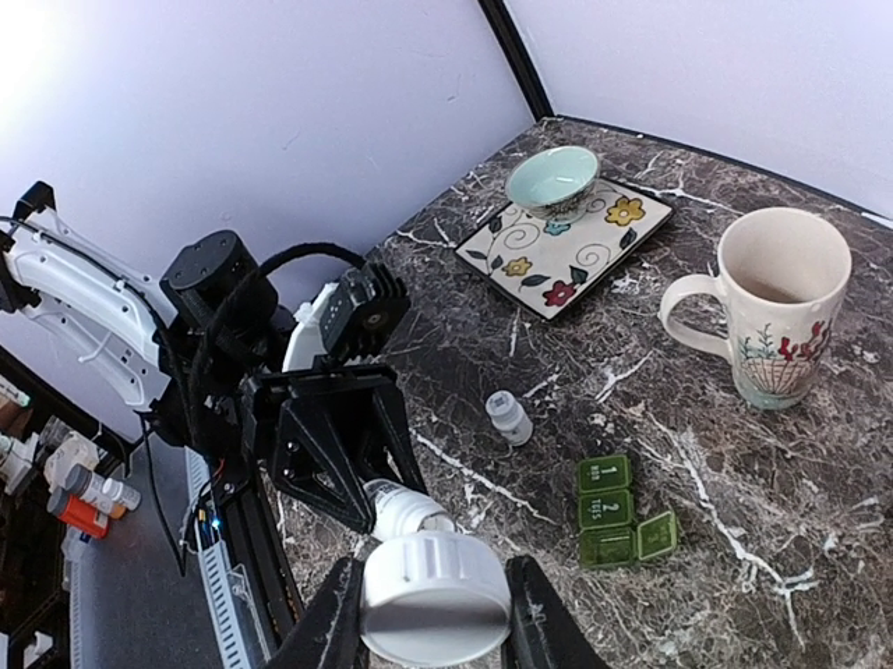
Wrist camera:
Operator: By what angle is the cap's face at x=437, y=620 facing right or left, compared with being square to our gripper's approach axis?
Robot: Right by 4 deg
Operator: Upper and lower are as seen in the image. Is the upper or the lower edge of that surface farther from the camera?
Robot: Lower
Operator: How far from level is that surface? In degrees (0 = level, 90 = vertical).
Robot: 69 deg
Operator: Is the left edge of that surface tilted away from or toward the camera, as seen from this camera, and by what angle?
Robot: Toward by 7 deg
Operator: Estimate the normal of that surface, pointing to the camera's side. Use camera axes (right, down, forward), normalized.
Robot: (0.08, 0.37, -0.93)
